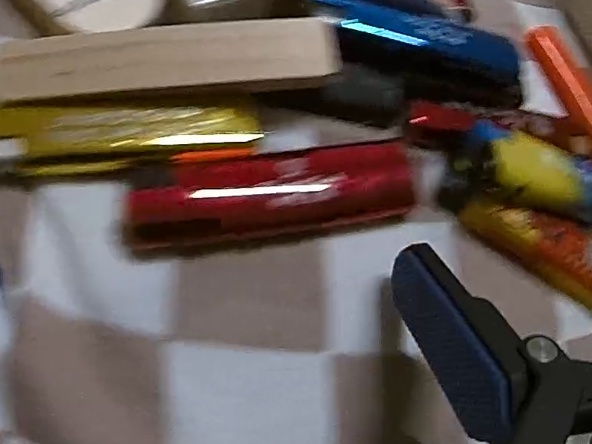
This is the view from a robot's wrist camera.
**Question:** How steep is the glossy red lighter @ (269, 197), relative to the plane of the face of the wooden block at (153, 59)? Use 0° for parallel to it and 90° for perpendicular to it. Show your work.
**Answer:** Ends: right (410, 169); left (126, 218)
Axis, left to right (right, down, forward): x=0.94, y=-0.17, z=0.30
Other normal: x=0.20, y=-0.08, z=-0.98
Result: 5°

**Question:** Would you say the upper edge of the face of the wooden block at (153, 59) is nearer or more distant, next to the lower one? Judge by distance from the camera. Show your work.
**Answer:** Normal (right, down, forward): x=0.20, y=-0.08, z=-0.98
Result: more distant

